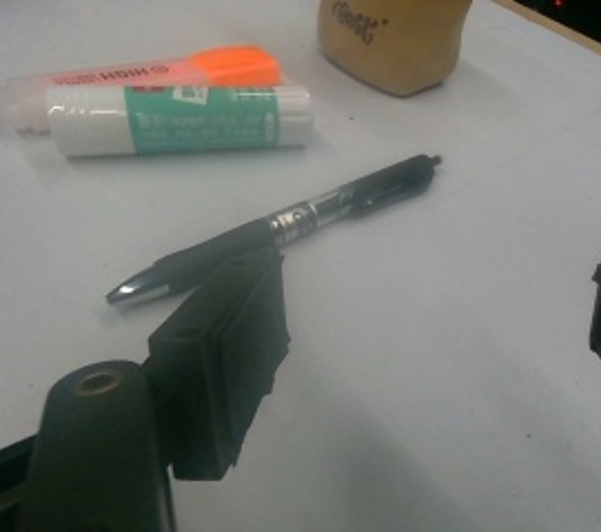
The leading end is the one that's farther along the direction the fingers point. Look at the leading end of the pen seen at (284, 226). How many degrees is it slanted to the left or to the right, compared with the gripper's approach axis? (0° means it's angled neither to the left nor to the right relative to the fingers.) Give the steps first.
Ends: right (442, 165); left (106, 297)
Axis, left to right (right, down, forward): x=0.81, y=-0.38, z=0.44
Fingers: x=0.19, y=-0.29, z=0.94
Result: Right by 46 deg
